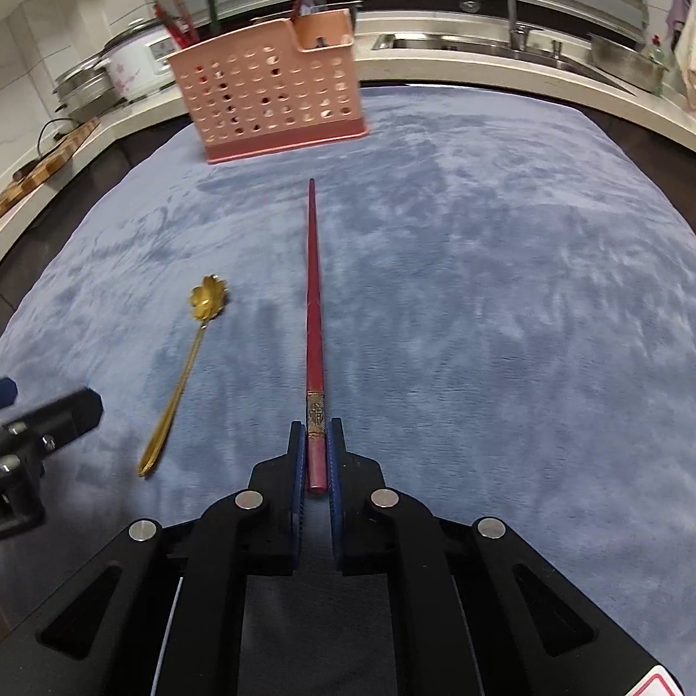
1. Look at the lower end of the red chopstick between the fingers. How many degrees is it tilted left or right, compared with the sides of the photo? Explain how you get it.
Ends: lower (317, 495); upper (311, 179)
Result: Right by 1°.
